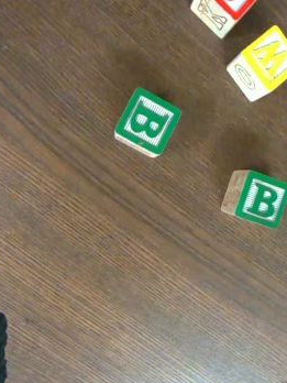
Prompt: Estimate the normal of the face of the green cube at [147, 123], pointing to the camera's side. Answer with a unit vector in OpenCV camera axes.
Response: x=0.04, y=0.08, z=-1.00

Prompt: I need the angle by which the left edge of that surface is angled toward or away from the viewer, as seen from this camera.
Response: Toward the viewer by 3 deg.

